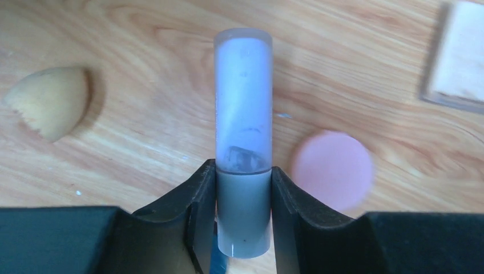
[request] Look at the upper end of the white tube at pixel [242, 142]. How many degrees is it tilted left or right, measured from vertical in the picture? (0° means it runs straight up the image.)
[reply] left by 1 deg
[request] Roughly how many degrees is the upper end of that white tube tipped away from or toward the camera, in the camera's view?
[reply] toward by 8 deg
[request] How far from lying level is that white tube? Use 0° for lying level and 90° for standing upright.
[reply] 0 deg
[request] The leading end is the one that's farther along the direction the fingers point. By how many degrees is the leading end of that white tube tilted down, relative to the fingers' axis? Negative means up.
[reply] -45
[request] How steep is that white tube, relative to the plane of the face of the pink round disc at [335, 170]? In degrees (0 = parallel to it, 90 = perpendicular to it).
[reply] 0 deg
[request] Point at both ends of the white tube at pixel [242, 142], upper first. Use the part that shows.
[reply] [241, 28] and [244, 258]
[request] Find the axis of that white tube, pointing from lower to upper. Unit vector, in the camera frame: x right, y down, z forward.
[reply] (-0.01, -1.00, -0.08)
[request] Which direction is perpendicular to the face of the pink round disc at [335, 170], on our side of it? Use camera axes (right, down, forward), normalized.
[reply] (-0.06, 0.09, -0.99)
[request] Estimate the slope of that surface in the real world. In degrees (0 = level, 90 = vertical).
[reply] 1 deg
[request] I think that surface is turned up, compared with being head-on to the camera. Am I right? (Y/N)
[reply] N
